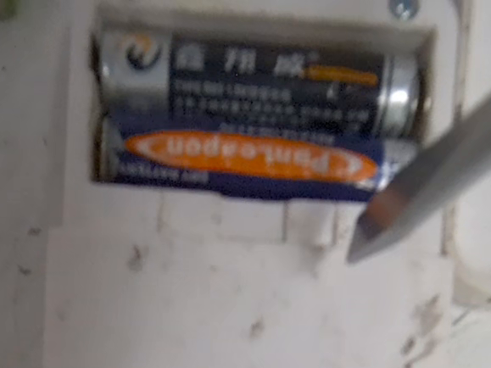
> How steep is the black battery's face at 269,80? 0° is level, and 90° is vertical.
4°.
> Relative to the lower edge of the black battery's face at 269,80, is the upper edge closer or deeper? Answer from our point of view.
Deeper.
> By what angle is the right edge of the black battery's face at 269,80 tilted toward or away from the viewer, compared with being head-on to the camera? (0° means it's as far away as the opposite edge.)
Away by 4°.
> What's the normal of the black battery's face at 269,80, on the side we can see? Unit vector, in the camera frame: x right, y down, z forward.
x=0.03, y=-0.34, z=-0.94
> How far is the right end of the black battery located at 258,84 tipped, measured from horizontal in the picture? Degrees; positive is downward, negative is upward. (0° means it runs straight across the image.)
6
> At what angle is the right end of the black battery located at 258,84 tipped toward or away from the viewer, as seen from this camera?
0°.
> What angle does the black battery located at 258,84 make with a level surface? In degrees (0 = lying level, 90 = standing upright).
4°.
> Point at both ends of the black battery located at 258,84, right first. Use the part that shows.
420,103 and 98,66
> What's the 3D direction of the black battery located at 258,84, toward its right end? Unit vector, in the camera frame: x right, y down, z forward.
x=0.99, y=0.11, z=-0.01
